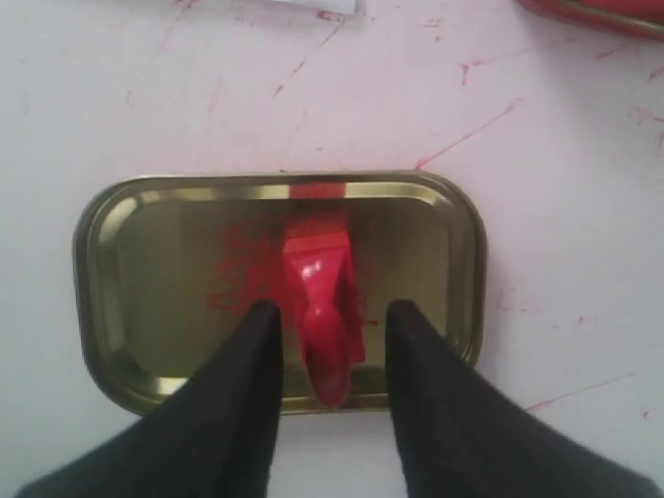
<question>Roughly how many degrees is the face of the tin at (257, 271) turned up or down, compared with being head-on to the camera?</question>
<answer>down by 16 degrees</answer>
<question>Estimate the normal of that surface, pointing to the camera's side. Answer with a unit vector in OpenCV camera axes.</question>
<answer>(0.04, 0.24, -0.97)</answer>
